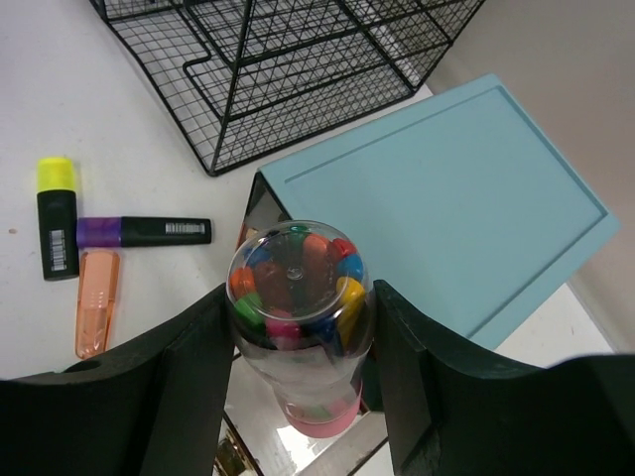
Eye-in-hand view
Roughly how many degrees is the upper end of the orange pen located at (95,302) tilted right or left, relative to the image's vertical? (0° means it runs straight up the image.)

6 degrees right

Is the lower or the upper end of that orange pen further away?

upper

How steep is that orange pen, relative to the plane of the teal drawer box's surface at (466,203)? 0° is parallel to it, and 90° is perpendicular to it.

2 degrees

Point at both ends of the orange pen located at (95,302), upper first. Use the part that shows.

(101,249) and (90,358)

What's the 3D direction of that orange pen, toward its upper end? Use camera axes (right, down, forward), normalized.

[-0.08, -0.94, 0.35]

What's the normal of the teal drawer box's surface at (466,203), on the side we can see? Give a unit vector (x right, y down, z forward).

[0.28, -0.38, -0.88]

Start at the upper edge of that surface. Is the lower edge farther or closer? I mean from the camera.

closer

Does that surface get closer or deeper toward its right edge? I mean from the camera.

deeper

